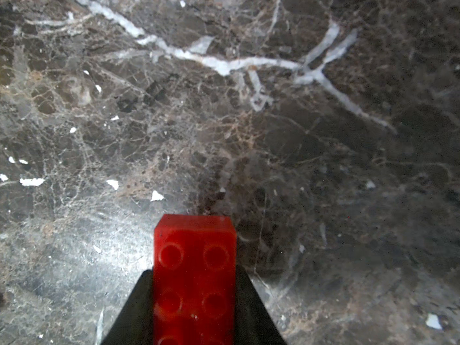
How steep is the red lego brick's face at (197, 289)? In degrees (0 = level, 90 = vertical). 11 degrees
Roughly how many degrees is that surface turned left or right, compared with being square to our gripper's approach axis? left by 3 degrees
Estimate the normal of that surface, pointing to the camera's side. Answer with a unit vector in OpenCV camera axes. x=0.13, y=-0.02, z=-0.99
